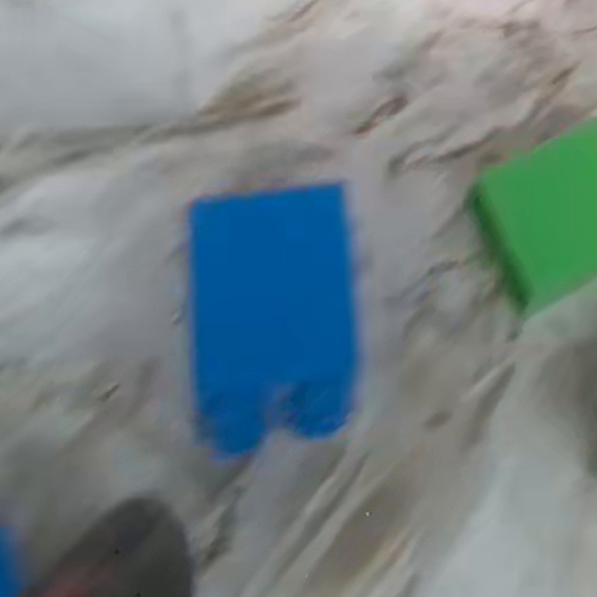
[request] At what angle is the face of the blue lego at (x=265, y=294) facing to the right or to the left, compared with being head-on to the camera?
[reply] to the left by 1°
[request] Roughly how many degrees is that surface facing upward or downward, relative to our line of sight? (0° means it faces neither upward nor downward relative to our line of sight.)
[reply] upward by 19°
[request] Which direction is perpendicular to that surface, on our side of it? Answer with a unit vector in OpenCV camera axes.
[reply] (0.00, -0.32, -0.95)
